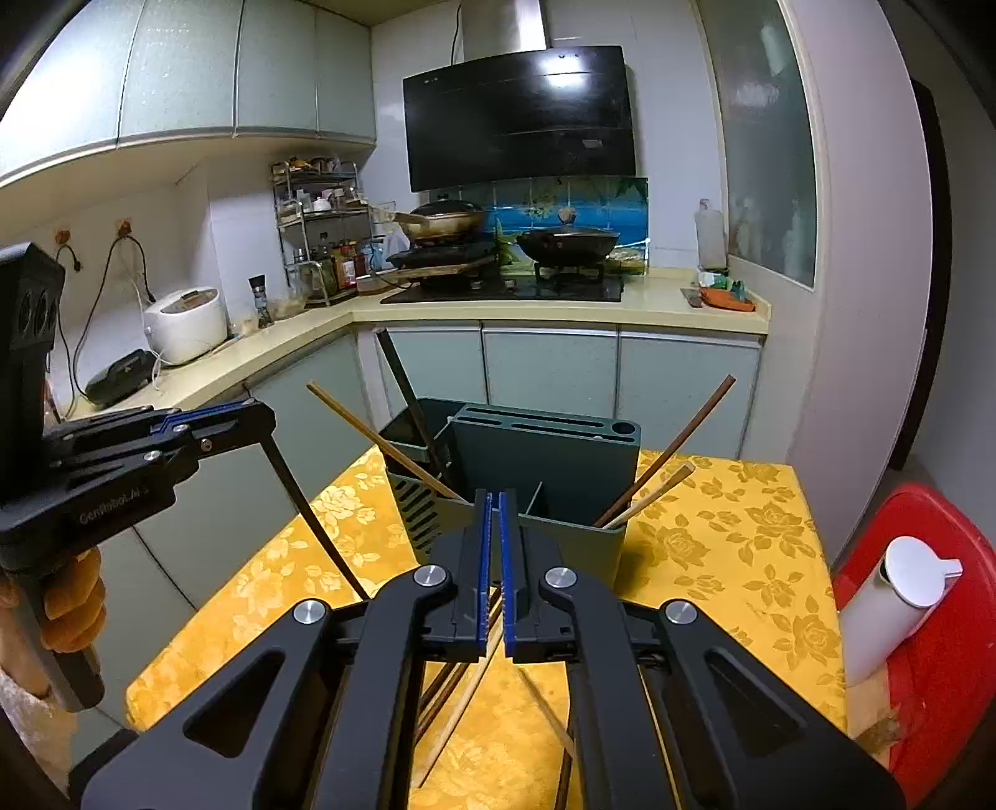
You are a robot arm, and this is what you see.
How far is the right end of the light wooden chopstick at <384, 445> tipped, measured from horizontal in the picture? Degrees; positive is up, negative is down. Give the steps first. Ends: right <464, 505>; left <308, 382>
Result: -38
